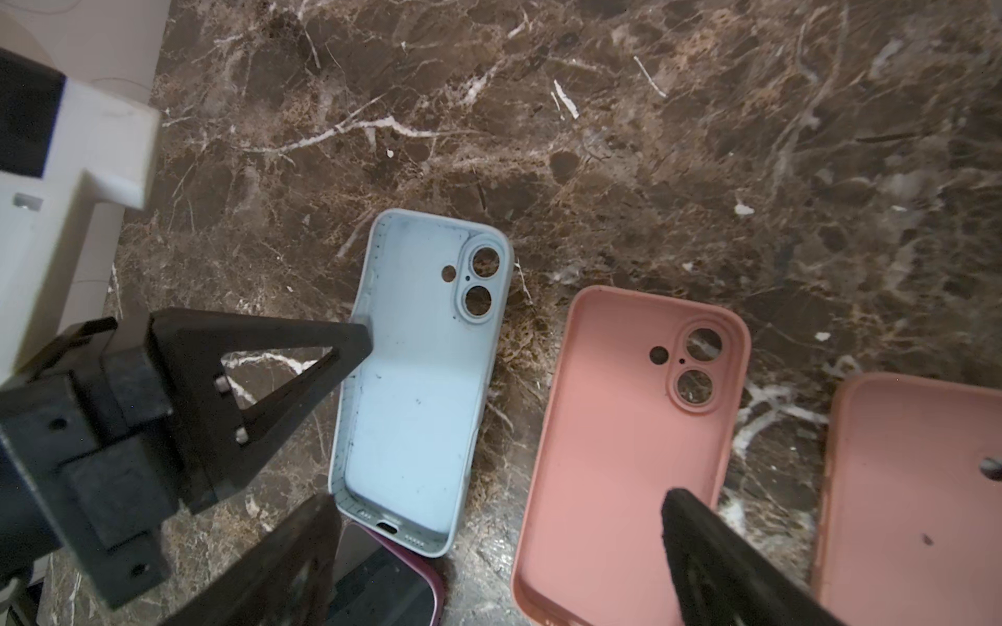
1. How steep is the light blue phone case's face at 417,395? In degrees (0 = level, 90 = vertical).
9°
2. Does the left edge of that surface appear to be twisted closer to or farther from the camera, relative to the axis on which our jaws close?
farther
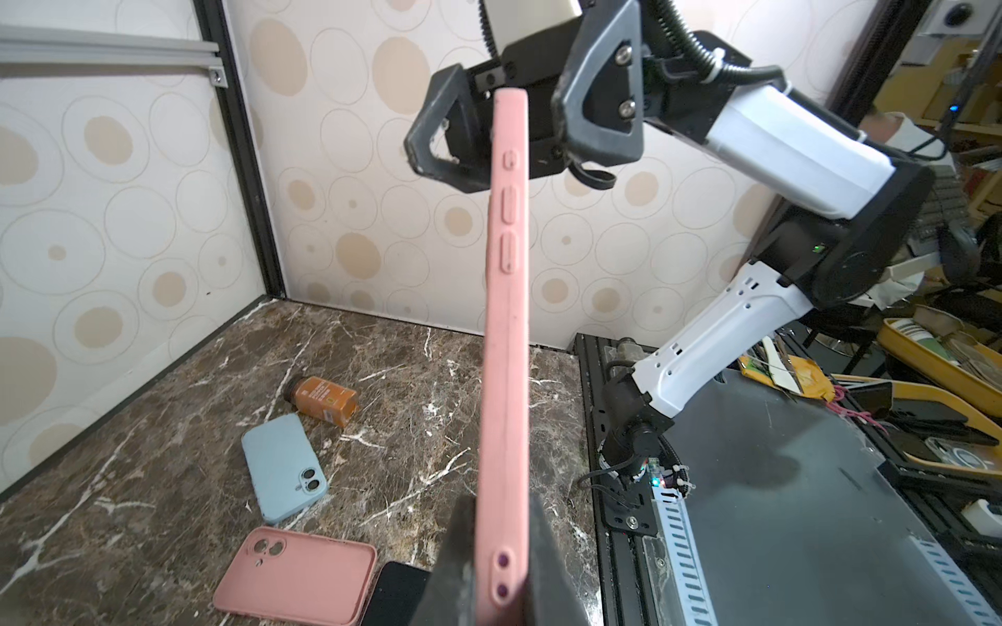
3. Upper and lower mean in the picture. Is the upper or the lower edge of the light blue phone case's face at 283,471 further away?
upper
